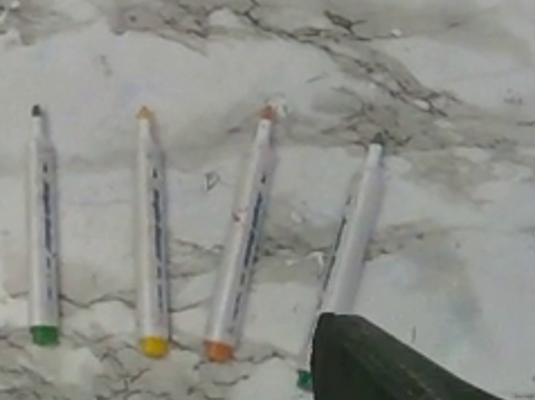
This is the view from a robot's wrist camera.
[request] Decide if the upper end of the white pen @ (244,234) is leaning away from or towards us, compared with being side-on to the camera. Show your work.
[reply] Ends: upper (273,107); lower (215,361)
Axis, lower to upper (right, down, forward): x=0.21, y=-0.93, z=0.29
Result: away
